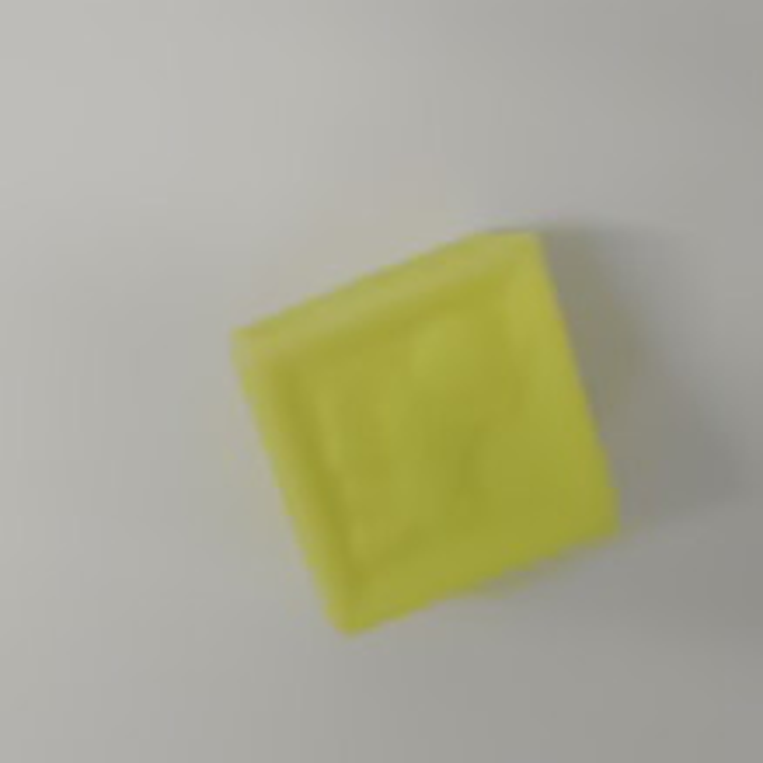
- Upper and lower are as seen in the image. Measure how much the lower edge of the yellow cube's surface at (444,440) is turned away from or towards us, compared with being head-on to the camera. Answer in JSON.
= {"direction": "away", "degrees": 3}
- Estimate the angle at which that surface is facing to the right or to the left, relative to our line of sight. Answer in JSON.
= {"direction": "right", "degrees": 4}
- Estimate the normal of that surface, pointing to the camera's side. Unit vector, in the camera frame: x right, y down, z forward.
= [0.03, 0.03, -1.00]
